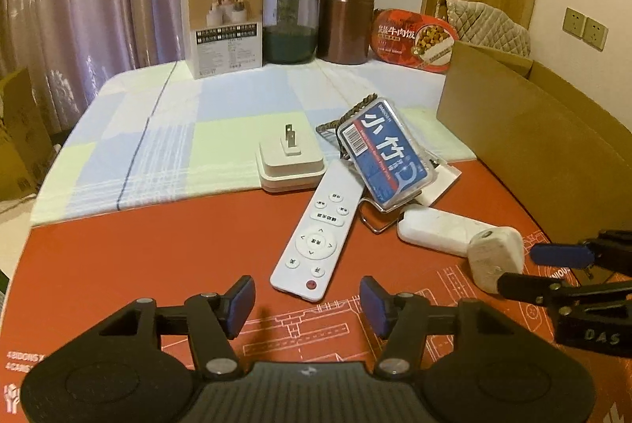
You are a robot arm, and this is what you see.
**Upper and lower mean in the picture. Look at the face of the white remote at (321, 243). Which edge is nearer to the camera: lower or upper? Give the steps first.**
Normal (right, down, forward): x=0.02, y=-0.64, z=-0.77
Result: the lower edge

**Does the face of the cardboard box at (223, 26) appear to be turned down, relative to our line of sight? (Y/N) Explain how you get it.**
Normal (right, down, forward): x=0.47, y=0.66, z=-0.59
Result: Y

